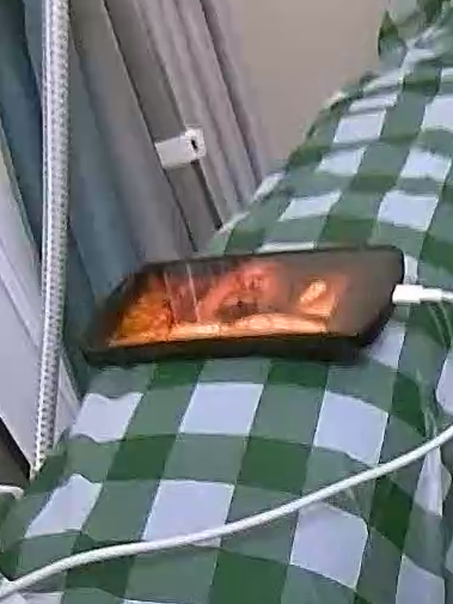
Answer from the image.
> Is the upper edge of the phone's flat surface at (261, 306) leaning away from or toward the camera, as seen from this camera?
Away
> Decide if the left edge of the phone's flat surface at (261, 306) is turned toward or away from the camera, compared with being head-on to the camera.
Away
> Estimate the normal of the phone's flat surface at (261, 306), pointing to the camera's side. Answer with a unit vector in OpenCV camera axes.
x=-0.28, y=-0.82, z=-0.51
